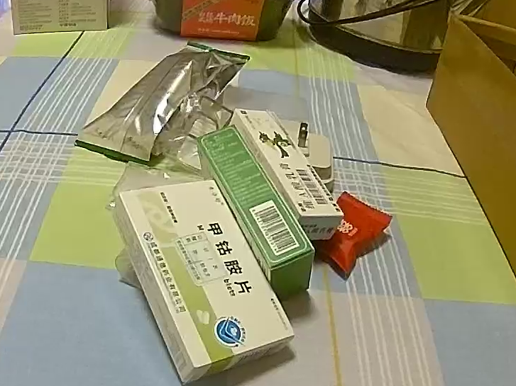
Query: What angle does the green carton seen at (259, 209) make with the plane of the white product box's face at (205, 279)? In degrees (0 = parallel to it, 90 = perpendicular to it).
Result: 4 deg
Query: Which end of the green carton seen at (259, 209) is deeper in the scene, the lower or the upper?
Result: upper
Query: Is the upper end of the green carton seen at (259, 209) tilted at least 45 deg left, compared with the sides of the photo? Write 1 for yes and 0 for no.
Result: 0
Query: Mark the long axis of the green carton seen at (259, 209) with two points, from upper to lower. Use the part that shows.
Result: (212, 130) and (305, 290)
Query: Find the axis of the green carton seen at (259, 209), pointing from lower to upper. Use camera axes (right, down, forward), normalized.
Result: [-0.44, -0.75, 0.48]
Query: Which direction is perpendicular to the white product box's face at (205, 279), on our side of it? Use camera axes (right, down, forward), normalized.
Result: [0.41, -0.60, -0.68]
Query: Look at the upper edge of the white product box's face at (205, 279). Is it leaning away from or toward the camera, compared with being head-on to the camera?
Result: away
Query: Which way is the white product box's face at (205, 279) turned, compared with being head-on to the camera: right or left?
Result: right
